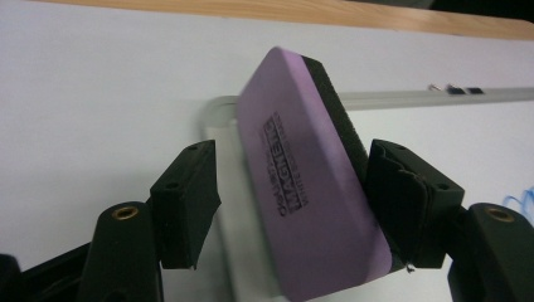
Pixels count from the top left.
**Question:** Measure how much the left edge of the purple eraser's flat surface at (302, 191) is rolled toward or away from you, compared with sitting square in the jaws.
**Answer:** 52 deg away

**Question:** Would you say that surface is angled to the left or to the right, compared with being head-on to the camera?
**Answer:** left

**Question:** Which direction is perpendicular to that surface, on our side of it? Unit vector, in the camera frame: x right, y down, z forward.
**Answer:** [-0.79, -0.06, -0.61]

